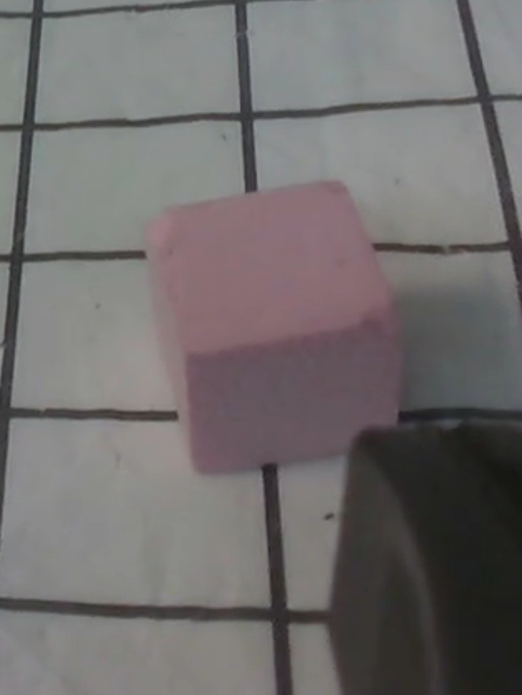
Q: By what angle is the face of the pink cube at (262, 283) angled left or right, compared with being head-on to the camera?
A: 0 deg
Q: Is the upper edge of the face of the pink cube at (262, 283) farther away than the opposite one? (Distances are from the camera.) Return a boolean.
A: true
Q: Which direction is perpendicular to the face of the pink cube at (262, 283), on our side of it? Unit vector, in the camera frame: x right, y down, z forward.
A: [0.00, -0.59, -0.81]
